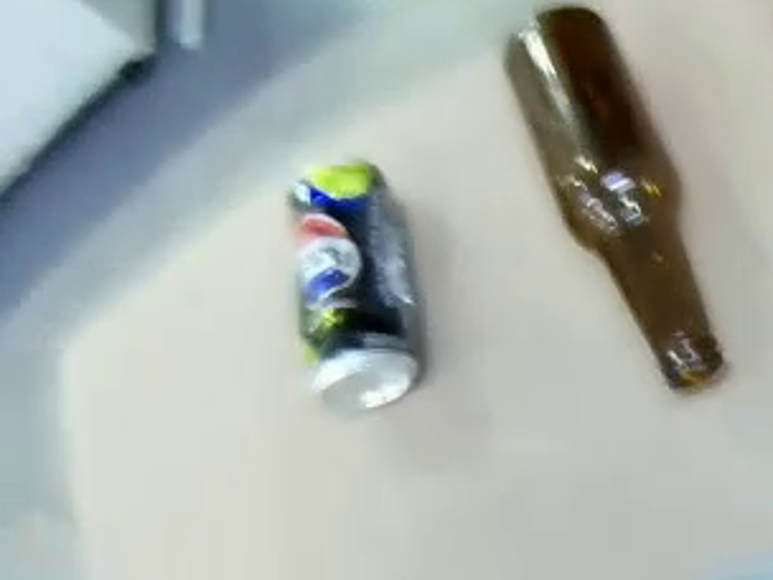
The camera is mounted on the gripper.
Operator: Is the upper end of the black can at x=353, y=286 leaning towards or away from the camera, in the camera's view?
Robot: Away from the camera.
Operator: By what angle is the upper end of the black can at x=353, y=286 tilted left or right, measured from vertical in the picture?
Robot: 9 degrees left.
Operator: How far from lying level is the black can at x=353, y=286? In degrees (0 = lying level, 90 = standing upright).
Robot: 5 degrees.
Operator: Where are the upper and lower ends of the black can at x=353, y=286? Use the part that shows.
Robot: x=335, y=163 and x=375, y=408
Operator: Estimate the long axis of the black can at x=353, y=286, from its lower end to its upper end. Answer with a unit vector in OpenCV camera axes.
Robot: [-0.19, -0.91, 0.37]
